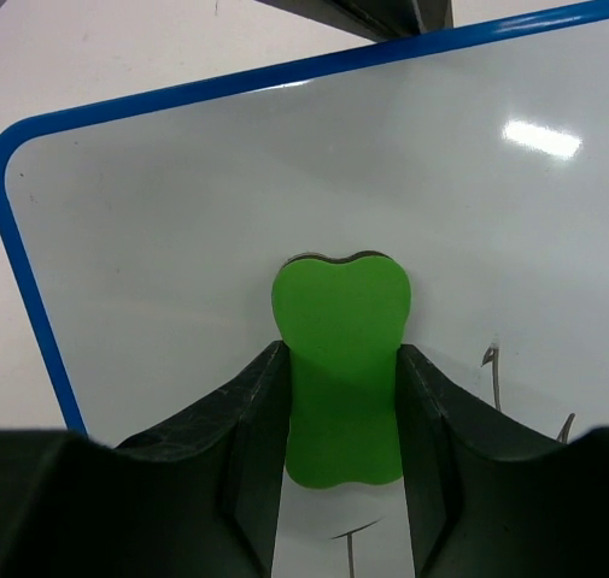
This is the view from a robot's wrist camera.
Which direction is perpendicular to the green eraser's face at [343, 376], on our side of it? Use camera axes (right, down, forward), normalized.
(-0.05, 0.17, -0.98)
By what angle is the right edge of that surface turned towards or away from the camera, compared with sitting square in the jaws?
away from the camera by 2 degrees
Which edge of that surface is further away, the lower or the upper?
the lower edge
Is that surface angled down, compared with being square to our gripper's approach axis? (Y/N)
N
